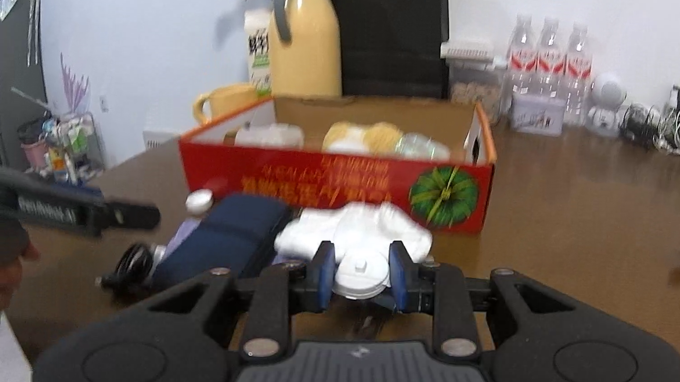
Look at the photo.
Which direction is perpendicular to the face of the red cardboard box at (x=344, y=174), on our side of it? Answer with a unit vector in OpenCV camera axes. (-0.31, 0.49, -0.81)
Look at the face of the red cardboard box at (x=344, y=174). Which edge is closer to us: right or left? The right edge
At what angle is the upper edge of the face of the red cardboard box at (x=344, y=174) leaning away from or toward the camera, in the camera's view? Toward the camera by 28 degrees
